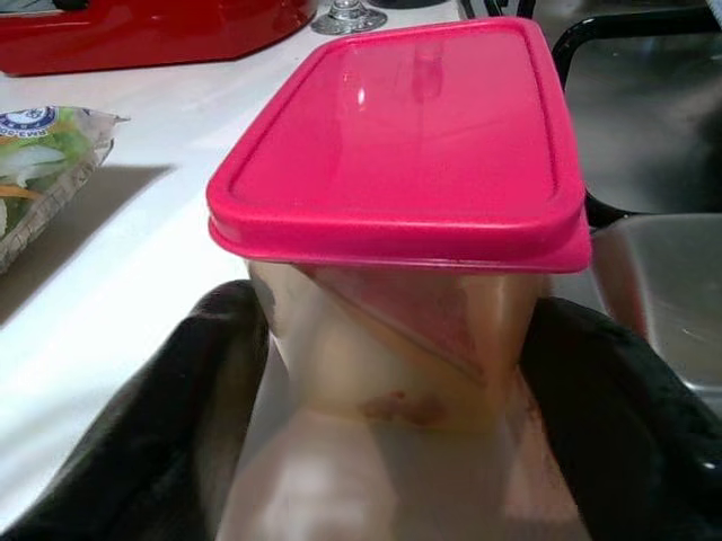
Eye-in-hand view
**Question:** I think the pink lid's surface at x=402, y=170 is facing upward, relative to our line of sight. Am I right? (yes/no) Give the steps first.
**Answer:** Normal (right, down, forward): (-0.13, -0.75, -0.65)
Result: Yes

